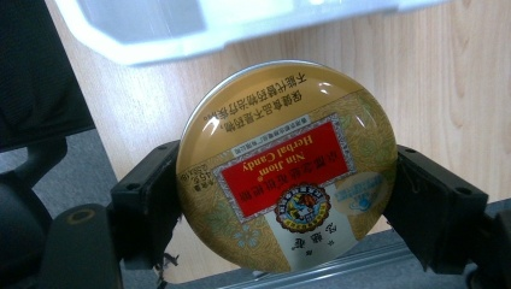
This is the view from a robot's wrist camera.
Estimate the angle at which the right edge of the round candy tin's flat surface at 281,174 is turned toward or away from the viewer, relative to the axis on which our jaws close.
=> 2° away
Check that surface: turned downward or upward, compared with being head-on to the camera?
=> down
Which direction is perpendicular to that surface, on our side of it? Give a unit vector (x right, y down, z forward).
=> x=0.04, y=0.26, z=-0.97
